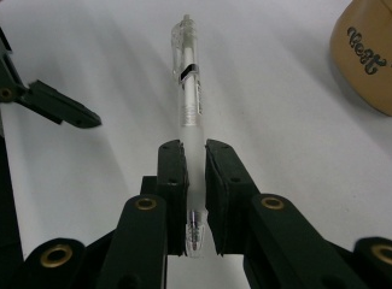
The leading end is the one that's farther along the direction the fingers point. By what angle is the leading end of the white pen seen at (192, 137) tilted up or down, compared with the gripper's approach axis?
up by 46 degrees
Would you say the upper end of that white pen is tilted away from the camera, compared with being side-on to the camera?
yes
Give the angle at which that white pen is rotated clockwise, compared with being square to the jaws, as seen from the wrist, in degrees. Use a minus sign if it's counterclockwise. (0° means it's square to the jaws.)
-2
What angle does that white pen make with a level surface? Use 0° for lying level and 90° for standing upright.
3 degrees
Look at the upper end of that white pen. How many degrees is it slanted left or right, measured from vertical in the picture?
left by 4 degrees
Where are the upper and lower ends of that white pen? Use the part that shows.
(183, 15) and (201, 257)
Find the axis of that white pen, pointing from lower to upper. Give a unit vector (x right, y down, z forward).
[-0.07, -0.89, 0.45]
